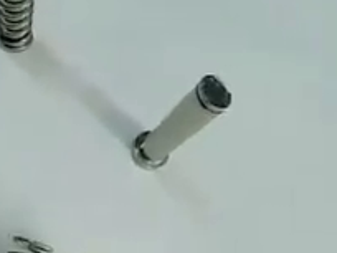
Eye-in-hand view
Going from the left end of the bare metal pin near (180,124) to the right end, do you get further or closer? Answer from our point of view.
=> closer
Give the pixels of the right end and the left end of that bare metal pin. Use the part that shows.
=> (222,83) and (137,164)
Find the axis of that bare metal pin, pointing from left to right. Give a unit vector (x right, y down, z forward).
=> (0.40, -0.37, -0.84)
